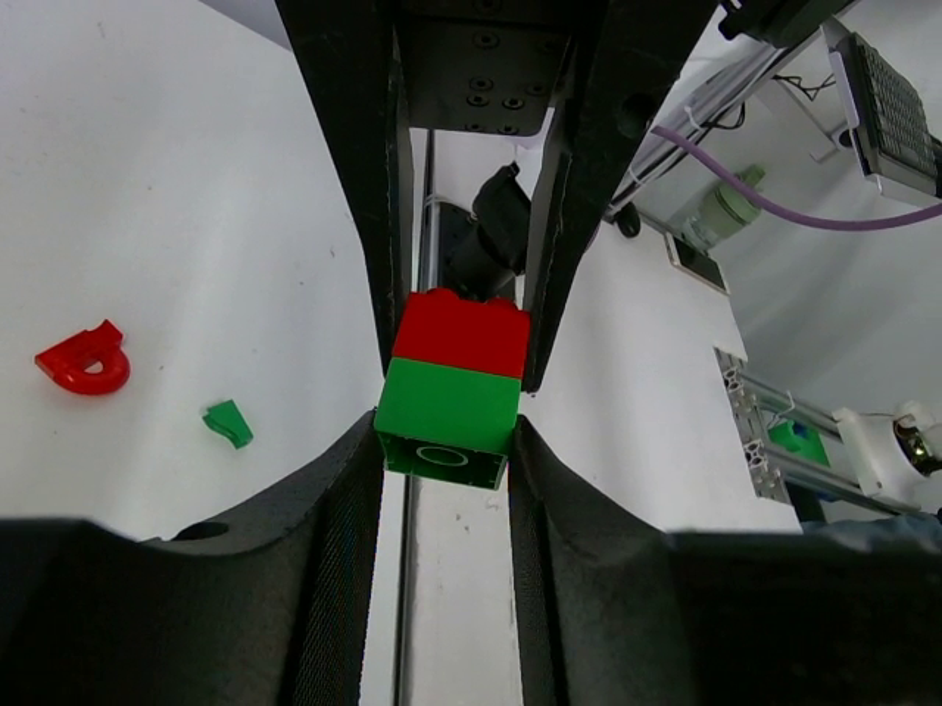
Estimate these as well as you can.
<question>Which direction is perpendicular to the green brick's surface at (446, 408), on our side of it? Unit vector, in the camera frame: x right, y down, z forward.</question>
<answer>x=0.01, y=-0.40, z=-0.92</answer>
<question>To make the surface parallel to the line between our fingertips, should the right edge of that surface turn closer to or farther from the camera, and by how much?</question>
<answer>turn it 1° closer to the camera</answer>
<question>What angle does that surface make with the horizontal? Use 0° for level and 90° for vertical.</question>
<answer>35°</answer>
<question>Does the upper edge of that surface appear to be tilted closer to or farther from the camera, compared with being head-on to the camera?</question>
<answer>farther from the camera</answer>
